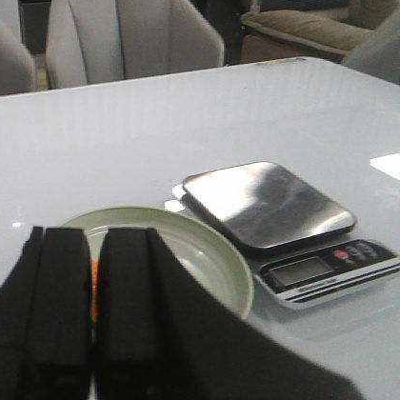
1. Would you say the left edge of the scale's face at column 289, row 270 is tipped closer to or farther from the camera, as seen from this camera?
Closer to the camera.
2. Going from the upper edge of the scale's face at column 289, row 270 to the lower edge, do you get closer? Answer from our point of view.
Yes.
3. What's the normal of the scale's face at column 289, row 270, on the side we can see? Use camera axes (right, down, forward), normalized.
x=0.14, y=-0.79, z=-0.60
